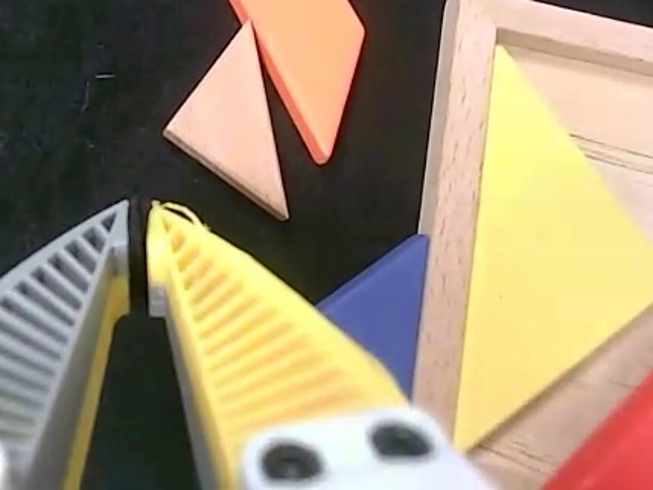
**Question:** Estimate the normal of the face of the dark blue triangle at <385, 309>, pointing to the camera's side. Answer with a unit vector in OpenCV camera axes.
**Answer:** [0.30, -0.16, -0.94]

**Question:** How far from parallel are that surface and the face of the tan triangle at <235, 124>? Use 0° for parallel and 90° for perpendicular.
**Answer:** 7°.

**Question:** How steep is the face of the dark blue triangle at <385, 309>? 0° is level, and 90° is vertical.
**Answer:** 5°.

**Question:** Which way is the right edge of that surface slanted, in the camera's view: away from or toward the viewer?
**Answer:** Away from the viewer.

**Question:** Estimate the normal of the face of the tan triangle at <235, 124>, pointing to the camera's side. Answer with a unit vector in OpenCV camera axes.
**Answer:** [0.35, -0.04, -0.94]

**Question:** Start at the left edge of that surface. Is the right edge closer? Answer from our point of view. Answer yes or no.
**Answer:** No.

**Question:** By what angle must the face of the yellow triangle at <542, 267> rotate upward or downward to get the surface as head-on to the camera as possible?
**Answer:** Turn it 6° downward.

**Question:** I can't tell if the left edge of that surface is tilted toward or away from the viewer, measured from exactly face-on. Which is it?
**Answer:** Toward the viewer.

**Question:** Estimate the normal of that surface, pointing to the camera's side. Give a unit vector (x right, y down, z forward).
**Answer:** [0.29, -0.10, -0.95]

